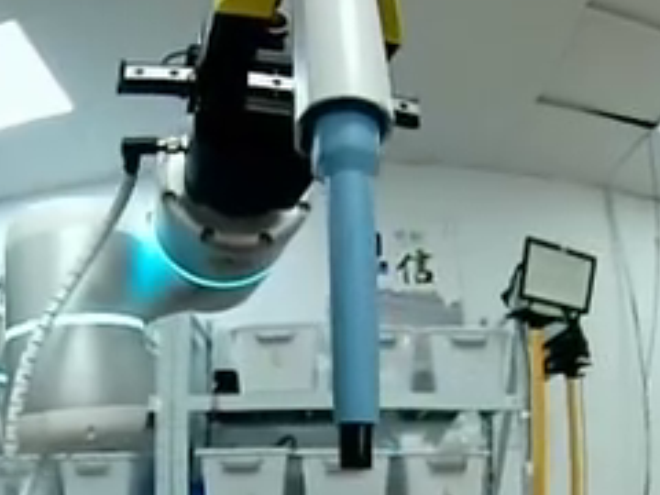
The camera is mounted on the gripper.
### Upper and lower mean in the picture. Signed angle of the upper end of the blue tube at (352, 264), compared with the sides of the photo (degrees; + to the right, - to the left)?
-2

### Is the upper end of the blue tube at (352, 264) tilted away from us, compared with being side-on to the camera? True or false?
true

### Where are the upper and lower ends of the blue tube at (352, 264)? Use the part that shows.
(342, 103) and (355, 427)

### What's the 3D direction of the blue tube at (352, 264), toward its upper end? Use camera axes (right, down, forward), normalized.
[-0.02, -0.92, 0.38]

